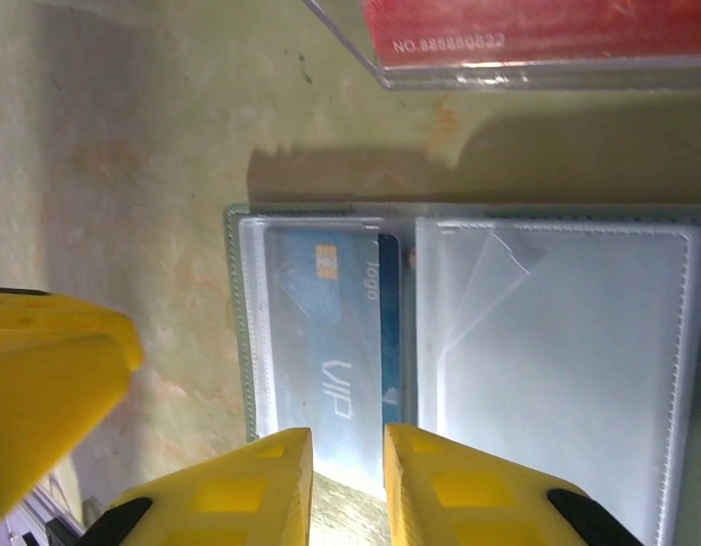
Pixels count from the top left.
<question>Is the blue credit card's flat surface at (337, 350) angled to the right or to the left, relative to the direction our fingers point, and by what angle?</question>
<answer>to the left by 37 degrees</answer>
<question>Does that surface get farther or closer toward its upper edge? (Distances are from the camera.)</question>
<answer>closer</answer>
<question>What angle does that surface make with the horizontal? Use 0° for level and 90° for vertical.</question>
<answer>1 degree</answer>
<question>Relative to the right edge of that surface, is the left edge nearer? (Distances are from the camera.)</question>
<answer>no</answer>
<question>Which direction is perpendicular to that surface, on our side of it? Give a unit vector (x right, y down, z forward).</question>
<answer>[-0.58, 0.20, -0.79]</answer>
